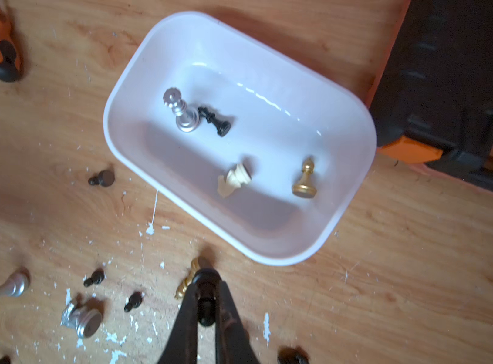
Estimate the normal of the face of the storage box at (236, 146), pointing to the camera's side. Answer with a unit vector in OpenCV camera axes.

x=0.02, y=-0.06, z=-1.00

